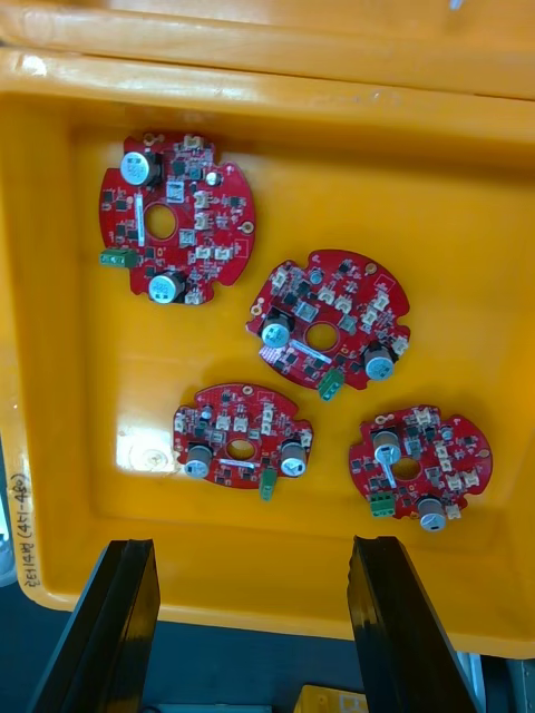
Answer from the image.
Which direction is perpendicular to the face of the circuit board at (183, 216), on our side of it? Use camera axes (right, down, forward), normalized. x=-0.17, y=0.35, z=-0.92
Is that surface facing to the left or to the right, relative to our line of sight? to the left
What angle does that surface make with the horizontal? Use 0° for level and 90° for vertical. 8°
